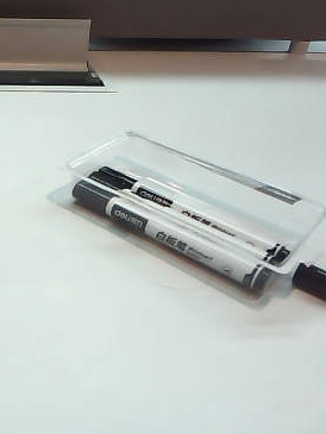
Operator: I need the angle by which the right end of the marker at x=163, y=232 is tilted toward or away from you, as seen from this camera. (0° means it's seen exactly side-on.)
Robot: Toward me by 19 deg
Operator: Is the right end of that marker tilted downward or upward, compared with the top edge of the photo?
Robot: Downward
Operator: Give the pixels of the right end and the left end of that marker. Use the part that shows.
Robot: x=265, y=283 and x=73, y=187
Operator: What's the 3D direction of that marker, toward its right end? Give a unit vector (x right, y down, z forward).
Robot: [0.85, 0.42, -0.33]
